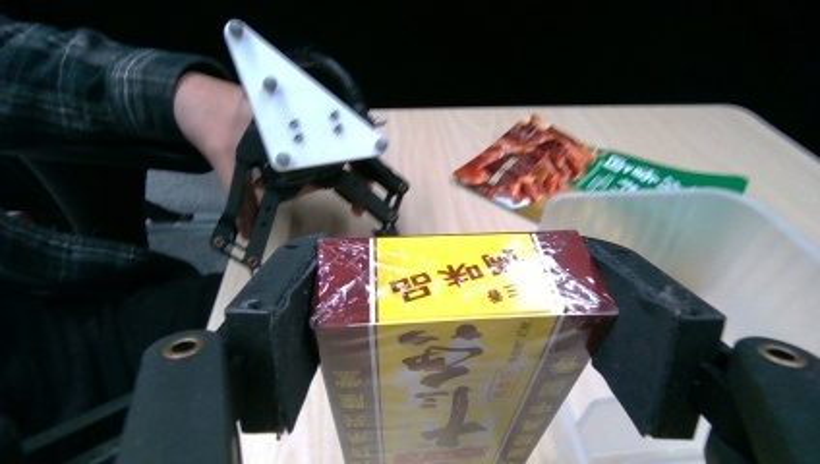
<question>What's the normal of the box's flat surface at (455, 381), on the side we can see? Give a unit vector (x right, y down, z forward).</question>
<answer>[0.08, 0.66, -0.74]</answer>
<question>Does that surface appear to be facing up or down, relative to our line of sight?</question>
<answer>down</answer>
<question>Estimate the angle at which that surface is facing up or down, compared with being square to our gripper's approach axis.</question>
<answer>down by 24°</answer>
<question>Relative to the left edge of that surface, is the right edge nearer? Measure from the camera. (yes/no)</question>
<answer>no</answer>
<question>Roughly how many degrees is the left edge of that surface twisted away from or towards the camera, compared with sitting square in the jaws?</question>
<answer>towards by 5°</answer>
